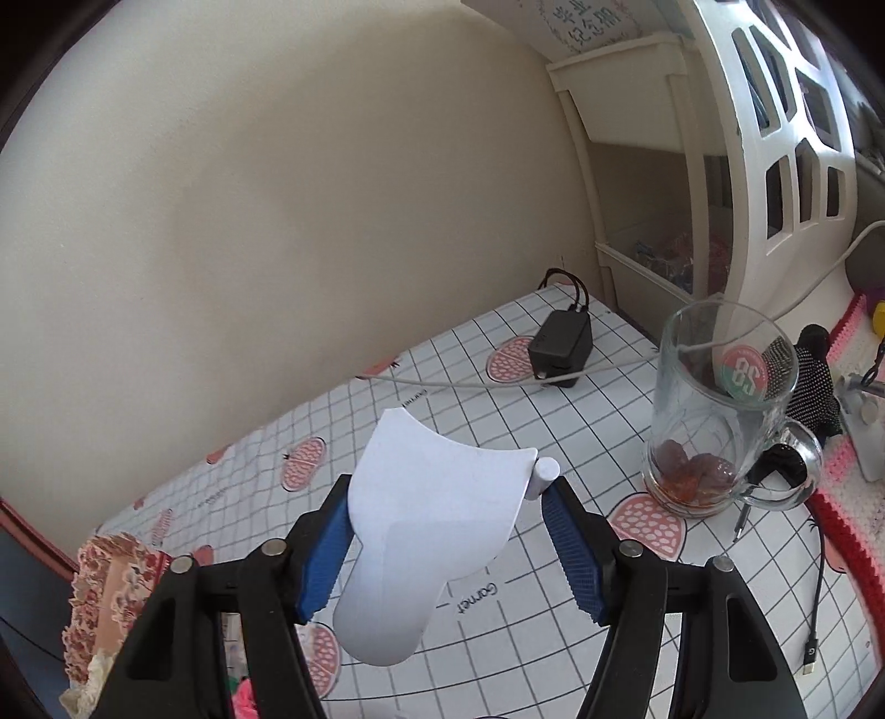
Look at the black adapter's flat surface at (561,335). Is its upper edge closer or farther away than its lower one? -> farther away
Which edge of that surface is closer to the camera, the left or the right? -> the right edge
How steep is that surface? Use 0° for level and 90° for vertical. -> 1 degree
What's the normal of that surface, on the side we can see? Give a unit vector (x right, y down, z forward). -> [-0.35, -0.71, -0.61]
